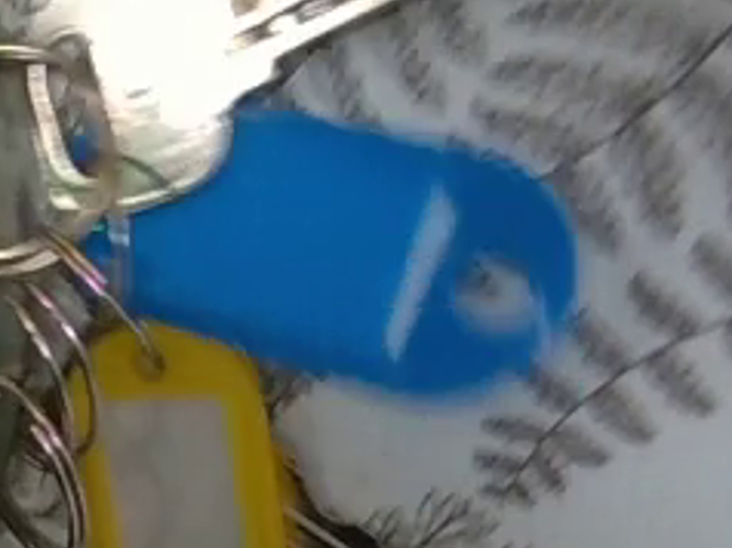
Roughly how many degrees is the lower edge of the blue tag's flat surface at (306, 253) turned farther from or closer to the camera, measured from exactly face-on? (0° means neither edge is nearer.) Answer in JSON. {"direction": "farther", "degrees": 2}
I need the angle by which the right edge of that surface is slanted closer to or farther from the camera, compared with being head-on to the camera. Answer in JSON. {"direction": "closer", "degrees": 18}
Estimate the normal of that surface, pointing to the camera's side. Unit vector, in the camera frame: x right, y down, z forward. x=-0.28, y=0.04, z=-0.96
